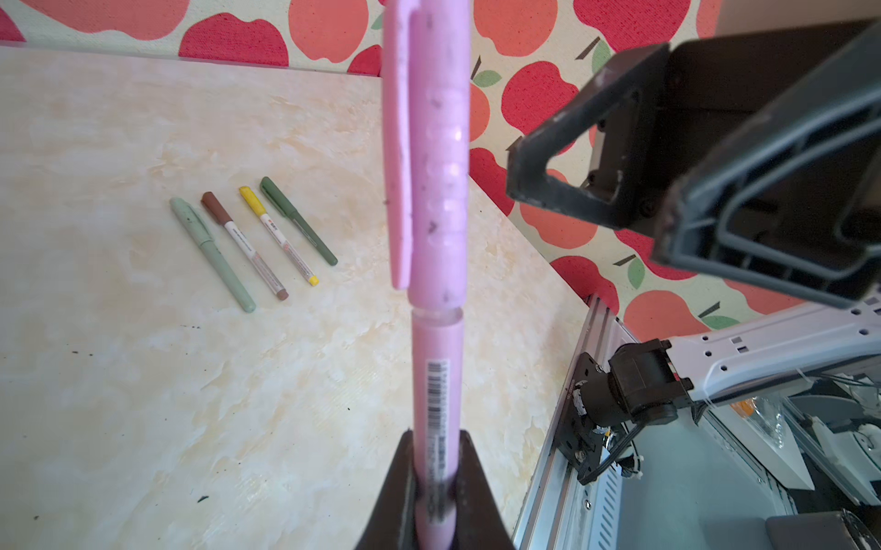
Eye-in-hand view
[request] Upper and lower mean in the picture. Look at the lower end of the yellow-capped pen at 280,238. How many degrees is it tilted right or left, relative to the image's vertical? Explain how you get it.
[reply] Ends: lower 315,285; upper 241,186
Result: right by 37°
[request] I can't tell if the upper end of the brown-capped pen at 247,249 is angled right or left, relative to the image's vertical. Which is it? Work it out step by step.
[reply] Ends: upper 204,193; lower 286,298
Result: left
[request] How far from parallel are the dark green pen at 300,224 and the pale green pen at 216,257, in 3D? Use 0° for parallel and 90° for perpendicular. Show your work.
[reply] Ends: upper 260,179; lower 336,263
Axis, lower to upper (right, down, forward): x=-0.70, y=-0.71, z=0.01
Other ends: upper 175,197; lower 252,311
Other axis, lower to upper: x=-0.63, y=-0.77, z=0.08
Result: 7°
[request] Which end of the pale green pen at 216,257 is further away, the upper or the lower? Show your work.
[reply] Ends: upper 175,197; lower 252,311
Axis, lower to upper (right, down, forward): x=-0.63, y=-0.77, z=0.08
Result: the upper end
